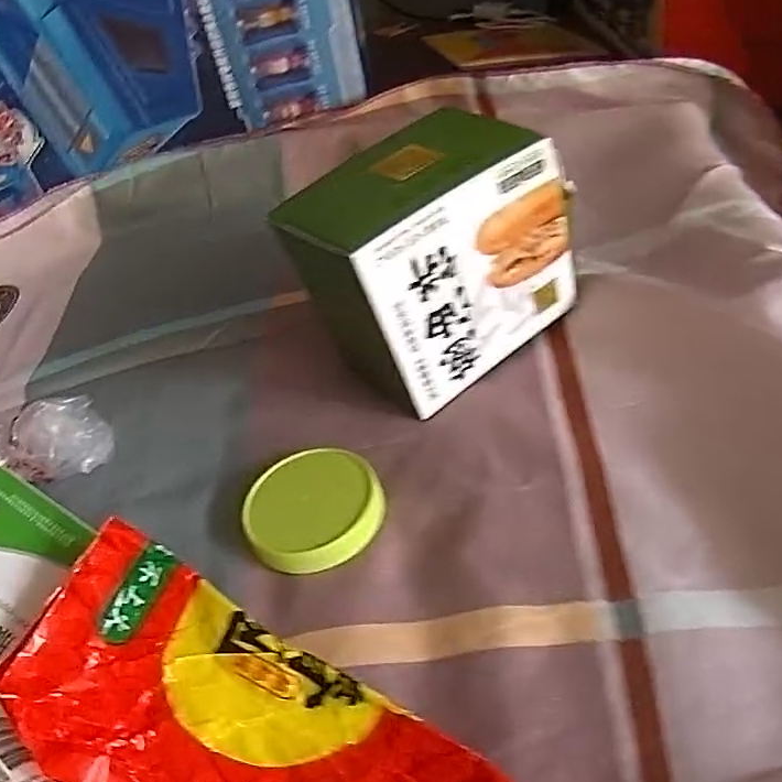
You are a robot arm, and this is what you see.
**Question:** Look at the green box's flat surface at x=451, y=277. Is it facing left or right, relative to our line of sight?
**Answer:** right

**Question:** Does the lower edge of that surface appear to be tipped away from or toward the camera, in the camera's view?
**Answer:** away from the camera

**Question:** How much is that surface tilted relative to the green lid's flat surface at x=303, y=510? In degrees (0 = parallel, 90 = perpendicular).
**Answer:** 90°

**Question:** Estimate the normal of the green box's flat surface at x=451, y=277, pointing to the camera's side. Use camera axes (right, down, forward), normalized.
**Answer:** (0.58, 0.46, -0.67)

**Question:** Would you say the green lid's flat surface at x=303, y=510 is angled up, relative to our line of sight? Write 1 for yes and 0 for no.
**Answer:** 1

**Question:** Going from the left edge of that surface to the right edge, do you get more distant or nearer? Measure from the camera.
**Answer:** nearer

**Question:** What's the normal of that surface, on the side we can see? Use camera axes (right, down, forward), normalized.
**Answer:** (-0.19, -0.72, -0.66)

